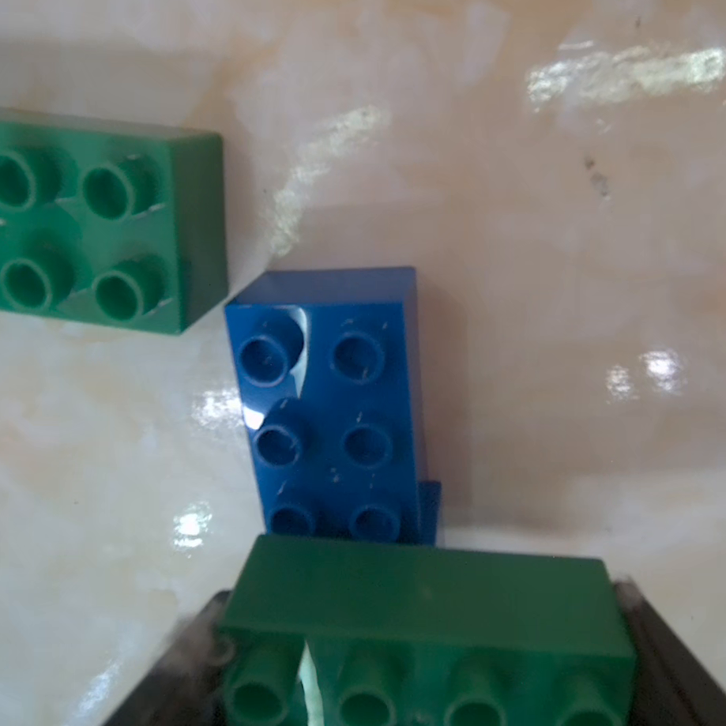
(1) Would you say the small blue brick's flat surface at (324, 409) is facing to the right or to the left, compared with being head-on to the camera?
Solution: Left
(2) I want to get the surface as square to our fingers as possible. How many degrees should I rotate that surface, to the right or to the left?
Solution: Turn it right by 4°
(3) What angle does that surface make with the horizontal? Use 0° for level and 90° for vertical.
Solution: 3°
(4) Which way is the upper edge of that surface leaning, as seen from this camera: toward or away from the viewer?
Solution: Toward
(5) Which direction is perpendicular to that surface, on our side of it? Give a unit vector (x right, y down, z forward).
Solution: x=-0.16, y=0.37, z=-0.92
